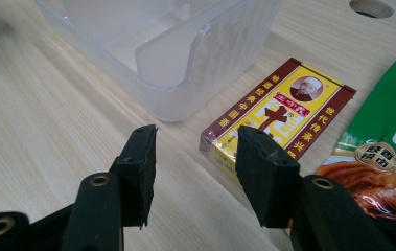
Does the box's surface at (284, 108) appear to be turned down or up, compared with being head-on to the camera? up
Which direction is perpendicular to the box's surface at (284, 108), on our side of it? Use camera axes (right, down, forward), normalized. x=0.06, y=-0.56, z=-0.83
